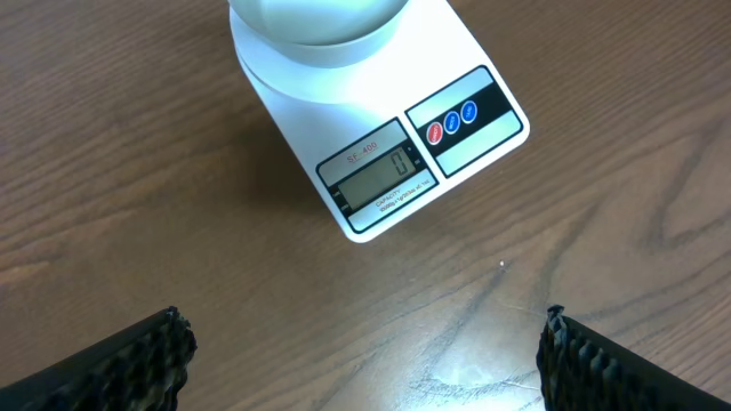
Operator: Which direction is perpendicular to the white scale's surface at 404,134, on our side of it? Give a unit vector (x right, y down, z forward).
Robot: x=0.02, y=-0.06, z=-1.00
